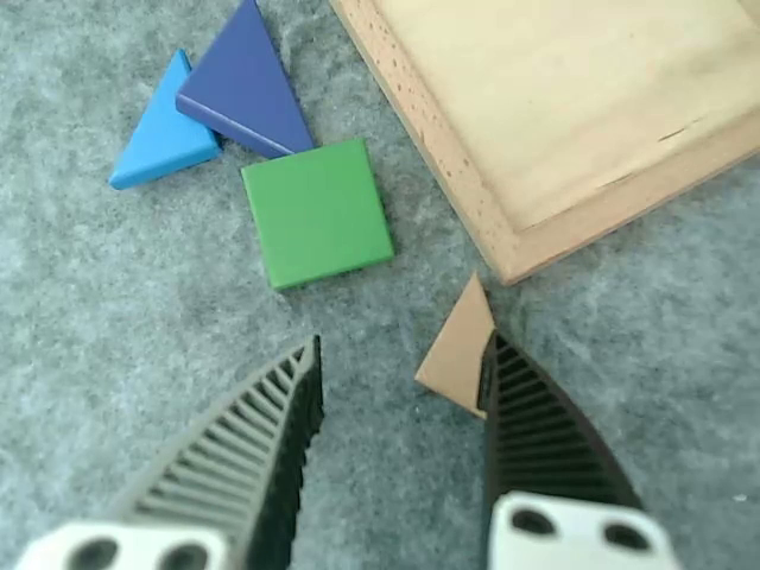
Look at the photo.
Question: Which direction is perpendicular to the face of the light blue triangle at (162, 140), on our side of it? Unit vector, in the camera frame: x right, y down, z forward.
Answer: [0.01, -0.24, -0.97]

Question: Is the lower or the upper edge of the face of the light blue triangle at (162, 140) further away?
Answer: upper

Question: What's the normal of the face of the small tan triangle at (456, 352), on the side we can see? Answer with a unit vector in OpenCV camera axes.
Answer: [-0.05, -0.14, -0.99]

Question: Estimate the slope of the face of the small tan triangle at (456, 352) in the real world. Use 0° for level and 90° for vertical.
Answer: 2°

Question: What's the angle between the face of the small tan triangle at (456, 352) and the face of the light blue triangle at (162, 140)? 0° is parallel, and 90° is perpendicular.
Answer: 6°

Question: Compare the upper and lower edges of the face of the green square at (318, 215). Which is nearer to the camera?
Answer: lower

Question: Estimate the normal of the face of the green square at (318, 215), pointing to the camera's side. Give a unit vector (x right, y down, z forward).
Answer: [0.04, -0.08, -1.00]

